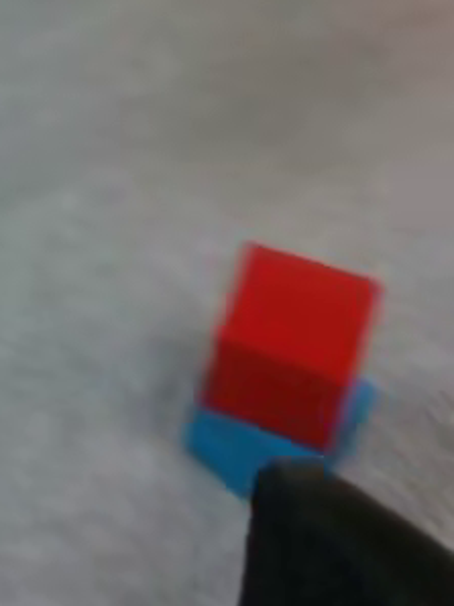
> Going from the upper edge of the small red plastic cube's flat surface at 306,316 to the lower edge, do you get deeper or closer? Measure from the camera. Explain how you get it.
Normal (right, down, forward): x=0.11, y=-0.55, z=-0.83
Result: Closer.
